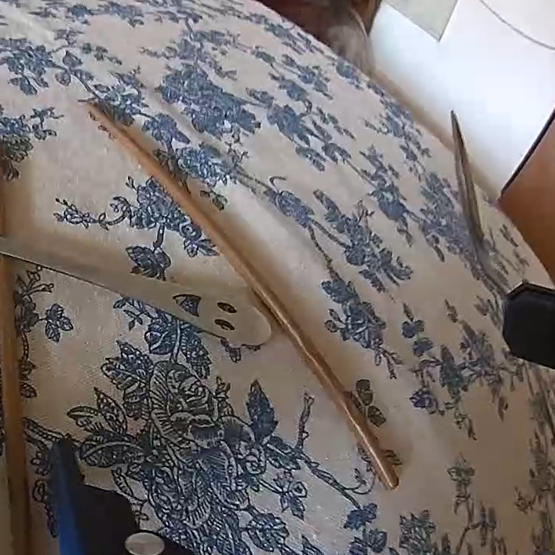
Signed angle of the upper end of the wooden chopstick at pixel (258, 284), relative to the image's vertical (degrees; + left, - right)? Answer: 39
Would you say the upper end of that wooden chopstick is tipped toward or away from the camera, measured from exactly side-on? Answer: away from the camera
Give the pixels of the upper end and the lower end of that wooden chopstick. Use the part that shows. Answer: (87, 103) and (395, 489)
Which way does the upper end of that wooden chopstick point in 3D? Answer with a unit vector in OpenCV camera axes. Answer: x=-0.64, y=-0.74, z=0.20
